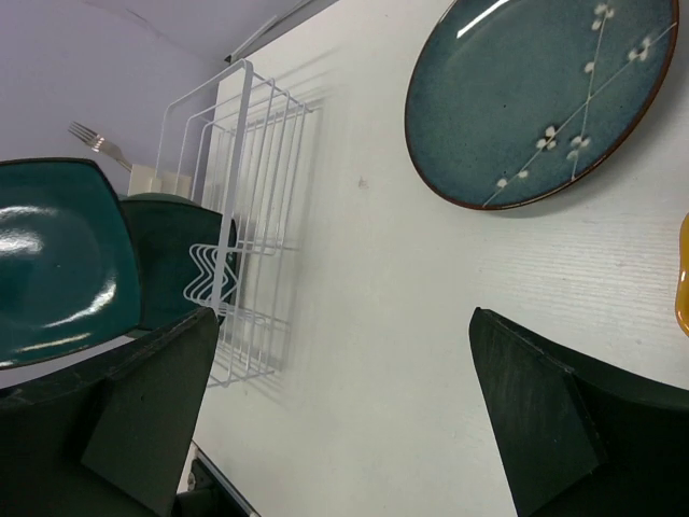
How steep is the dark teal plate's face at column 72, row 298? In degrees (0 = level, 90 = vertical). 67°.
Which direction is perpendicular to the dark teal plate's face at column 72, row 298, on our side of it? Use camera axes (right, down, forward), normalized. x=0.29, y=0.01, z=-0.96
